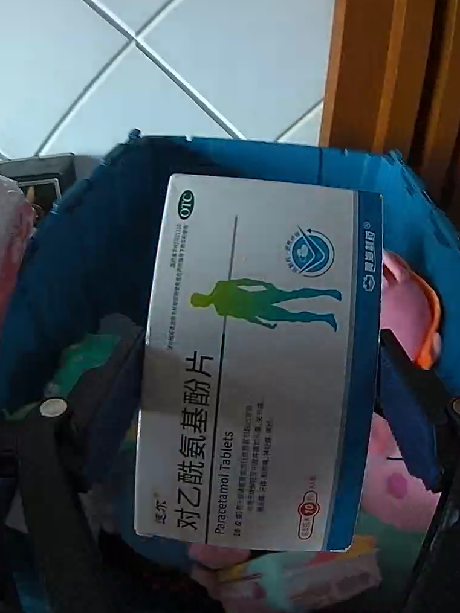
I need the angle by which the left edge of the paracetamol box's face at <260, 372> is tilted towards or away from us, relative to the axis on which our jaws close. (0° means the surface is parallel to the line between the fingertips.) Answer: 1 degree towards
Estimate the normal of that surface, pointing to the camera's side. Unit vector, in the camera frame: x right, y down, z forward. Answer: (-0.05, -0.12, -0.99)
